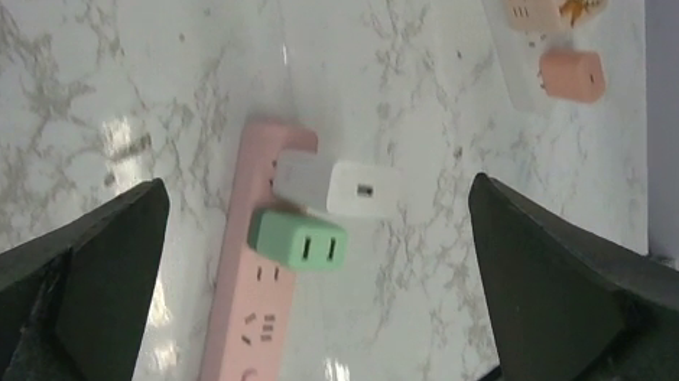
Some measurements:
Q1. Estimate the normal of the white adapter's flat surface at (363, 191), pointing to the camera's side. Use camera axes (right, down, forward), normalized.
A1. [0.63, 0.16, -0.76]

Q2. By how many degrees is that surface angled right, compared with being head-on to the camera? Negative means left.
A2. 42

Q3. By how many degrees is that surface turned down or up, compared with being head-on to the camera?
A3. Down by 12°

